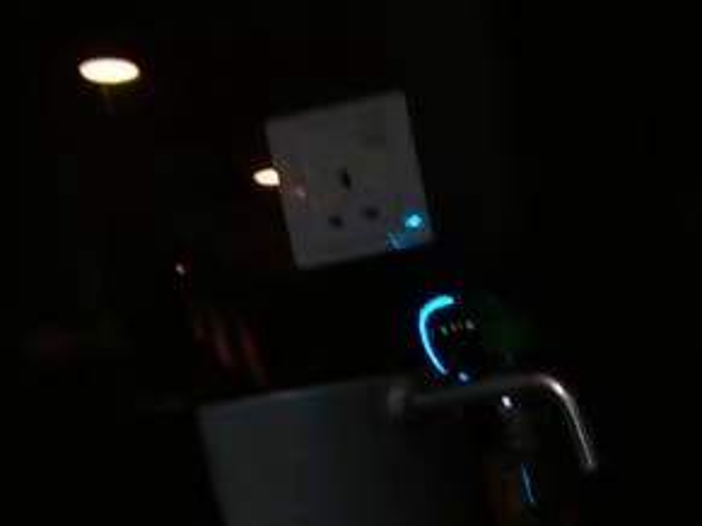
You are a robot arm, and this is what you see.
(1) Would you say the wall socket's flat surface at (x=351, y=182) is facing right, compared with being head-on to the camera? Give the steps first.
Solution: Normal (right, down, forward): x=-0.25, y=-0.05, z=-0.97
Result: no
